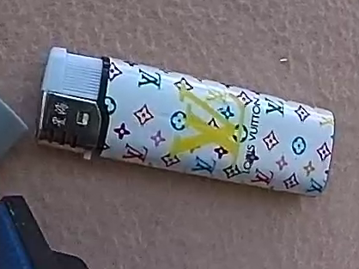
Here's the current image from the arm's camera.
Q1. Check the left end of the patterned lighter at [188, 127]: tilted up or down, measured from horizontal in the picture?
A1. up

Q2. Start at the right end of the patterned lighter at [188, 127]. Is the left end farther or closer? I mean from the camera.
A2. closer

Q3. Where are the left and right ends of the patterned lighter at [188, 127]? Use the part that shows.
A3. [40, 90] and [332, 164]

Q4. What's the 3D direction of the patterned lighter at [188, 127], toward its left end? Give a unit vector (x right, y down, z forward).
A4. [-0.93, -0.23, -0.30]

